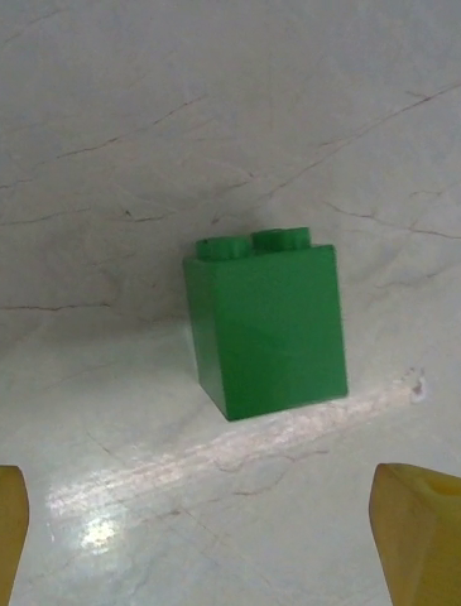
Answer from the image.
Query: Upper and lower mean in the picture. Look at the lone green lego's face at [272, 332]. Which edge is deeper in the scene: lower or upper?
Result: Lower
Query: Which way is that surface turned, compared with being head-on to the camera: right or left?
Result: Right
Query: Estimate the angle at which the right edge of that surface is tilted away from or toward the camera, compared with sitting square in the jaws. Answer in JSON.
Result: {"direction": "away", "degrees": 10}
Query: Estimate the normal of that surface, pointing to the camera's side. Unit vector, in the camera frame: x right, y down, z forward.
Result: x=0.25, y=0.13, z=-0.96
